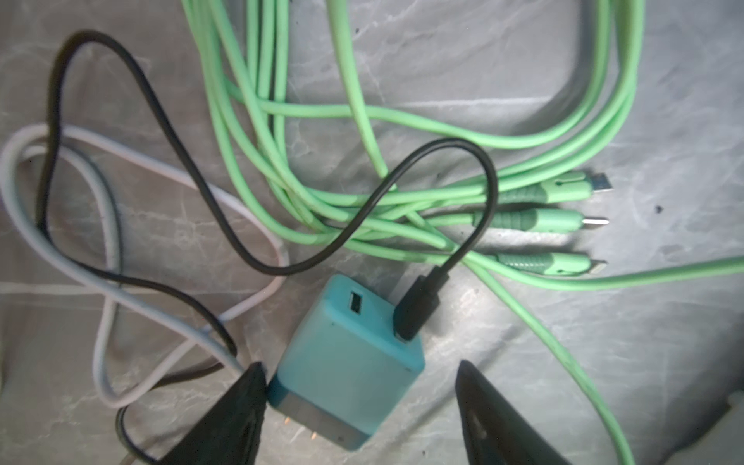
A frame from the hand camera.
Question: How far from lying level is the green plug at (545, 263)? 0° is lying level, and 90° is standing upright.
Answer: 0 degrees

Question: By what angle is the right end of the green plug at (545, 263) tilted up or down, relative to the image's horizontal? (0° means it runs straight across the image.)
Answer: 3 degrees down

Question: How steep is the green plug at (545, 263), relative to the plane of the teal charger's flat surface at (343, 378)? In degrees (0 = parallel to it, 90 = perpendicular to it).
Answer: 1 degree

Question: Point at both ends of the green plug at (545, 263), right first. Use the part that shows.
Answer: (606, 266) and (495, 261)

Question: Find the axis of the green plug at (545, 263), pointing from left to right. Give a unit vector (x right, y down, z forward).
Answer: x=1.00, y=0.04, z=-0.01

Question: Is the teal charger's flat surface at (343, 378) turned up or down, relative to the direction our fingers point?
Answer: up

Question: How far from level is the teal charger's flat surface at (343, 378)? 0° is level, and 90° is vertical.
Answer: 1 degree

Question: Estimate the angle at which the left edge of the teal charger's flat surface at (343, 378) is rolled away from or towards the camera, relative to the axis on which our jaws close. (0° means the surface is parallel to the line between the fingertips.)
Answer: 3 degrees away from the camera

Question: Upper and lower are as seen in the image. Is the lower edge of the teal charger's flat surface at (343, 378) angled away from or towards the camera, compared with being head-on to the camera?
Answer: away from the camera

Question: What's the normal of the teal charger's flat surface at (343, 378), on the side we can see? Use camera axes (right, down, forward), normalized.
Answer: x=-0.01, y=0.27, z=-0.96

